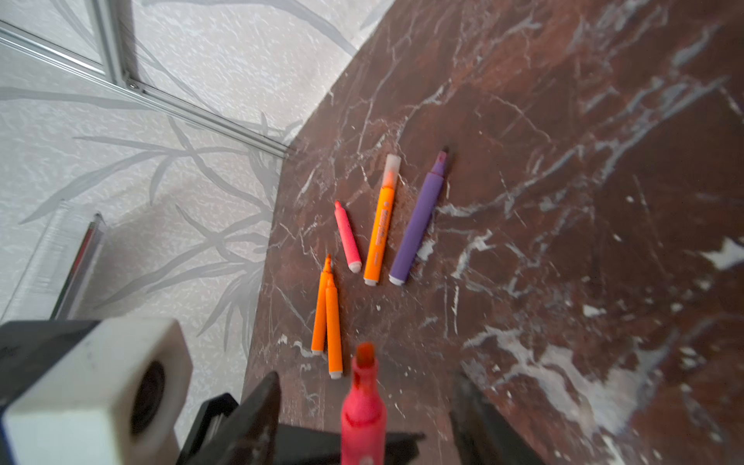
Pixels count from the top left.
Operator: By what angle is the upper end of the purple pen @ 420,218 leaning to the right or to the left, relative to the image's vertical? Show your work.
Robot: Ends: upper 447,147; lower 395,284
Result: to the right by 21°
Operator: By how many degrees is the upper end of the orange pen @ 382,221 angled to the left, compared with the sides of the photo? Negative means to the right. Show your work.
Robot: Ends: upper 394,154; lower 369,285
Result: -11
